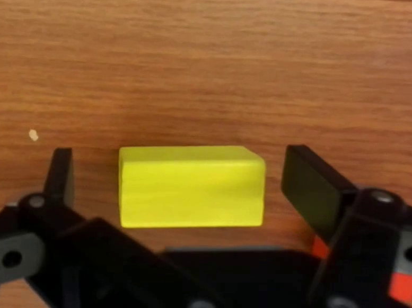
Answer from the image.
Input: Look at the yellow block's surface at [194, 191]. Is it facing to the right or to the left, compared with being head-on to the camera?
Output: right
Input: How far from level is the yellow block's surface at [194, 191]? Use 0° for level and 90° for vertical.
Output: 3°
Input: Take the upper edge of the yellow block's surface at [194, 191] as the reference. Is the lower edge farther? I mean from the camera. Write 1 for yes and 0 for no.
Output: 1
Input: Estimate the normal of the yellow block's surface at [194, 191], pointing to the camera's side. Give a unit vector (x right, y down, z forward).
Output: (0.20, 0.22, -0.96)
